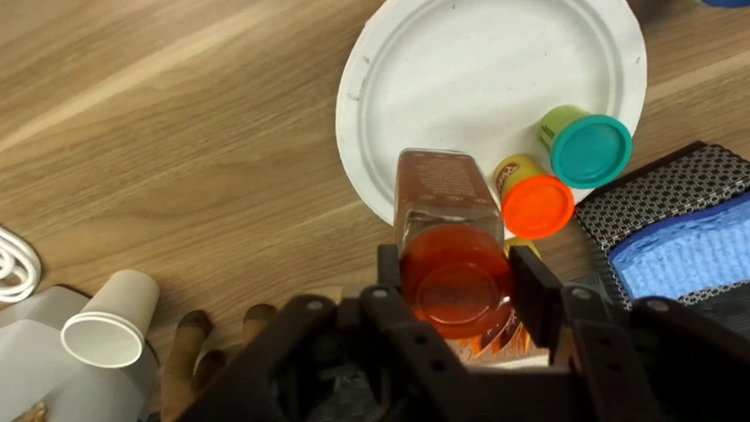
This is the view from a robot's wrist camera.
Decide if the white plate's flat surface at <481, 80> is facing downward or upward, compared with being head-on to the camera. Down.
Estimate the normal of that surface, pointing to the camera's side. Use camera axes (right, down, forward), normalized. [0.05, 0.56, -0.83]
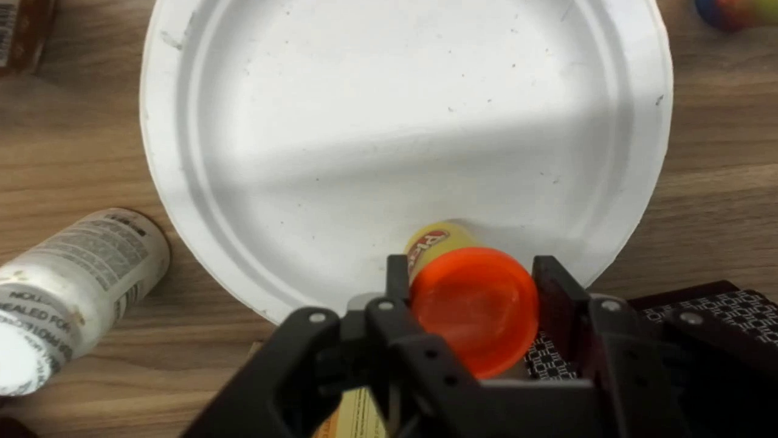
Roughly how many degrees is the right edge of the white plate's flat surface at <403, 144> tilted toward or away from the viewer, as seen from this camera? 0 degrees.
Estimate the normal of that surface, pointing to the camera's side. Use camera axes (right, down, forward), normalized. [-0.02, 0.39, -0.92]
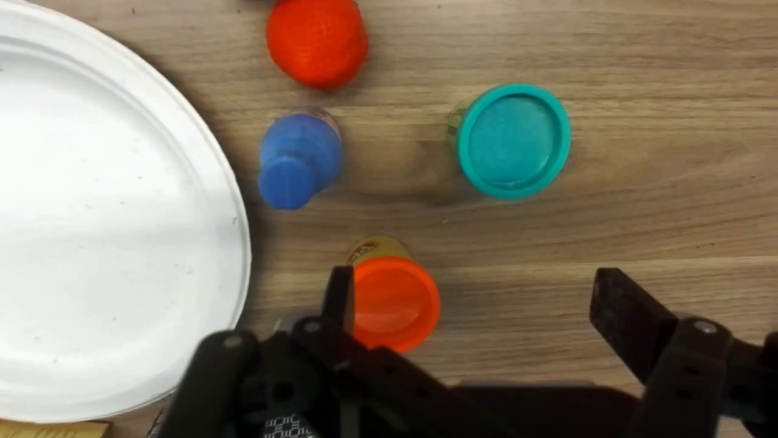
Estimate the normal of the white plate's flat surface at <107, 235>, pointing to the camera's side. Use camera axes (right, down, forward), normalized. [0.10, 0.30, -0.95]
